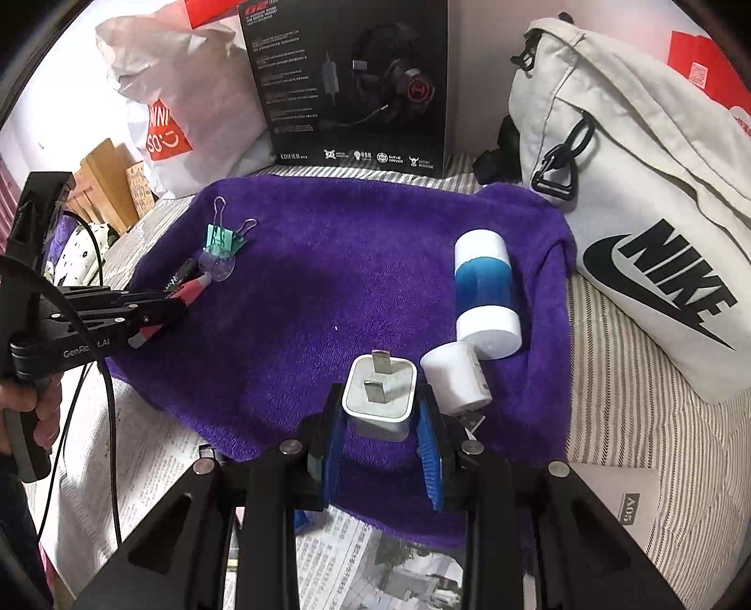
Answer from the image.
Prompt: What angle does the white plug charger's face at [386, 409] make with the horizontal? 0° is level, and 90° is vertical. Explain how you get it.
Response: Normal (right, down, forward): [-0.06, -0.62, -0.78]
Up: [-0.07, -0.56, -0.83]
Result: 5 degrees

